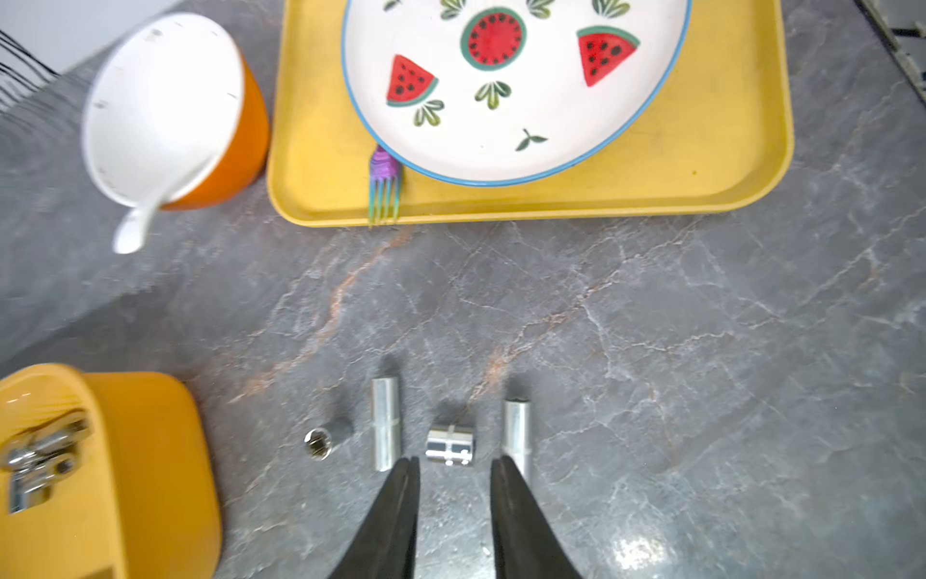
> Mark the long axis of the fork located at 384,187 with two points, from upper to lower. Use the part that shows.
385,146 and 384,226
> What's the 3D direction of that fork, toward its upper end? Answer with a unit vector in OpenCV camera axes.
[-0.05, -0.96, 0.26]
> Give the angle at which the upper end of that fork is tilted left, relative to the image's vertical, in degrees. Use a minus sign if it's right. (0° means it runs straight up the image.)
-1
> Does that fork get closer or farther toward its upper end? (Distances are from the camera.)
farther
